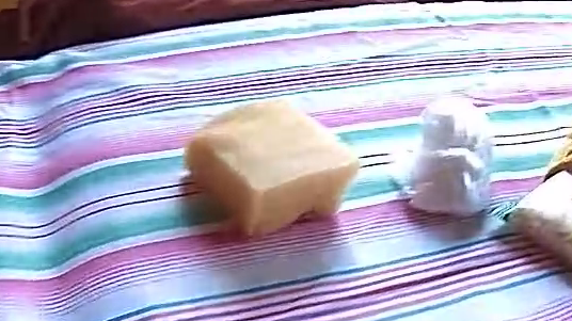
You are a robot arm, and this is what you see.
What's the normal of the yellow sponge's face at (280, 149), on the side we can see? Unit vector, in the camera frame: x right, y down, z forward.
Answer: x=0.06, y=-0.79, z=-0.61
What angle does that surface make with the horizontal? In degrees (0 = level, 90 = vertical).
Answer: 2 degrees
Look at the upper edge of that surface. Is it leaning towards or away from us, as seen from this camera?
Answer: Away from us
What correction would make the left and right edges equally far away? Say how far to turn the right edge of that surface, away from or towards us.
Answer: Turn it towards us by 5 degrees
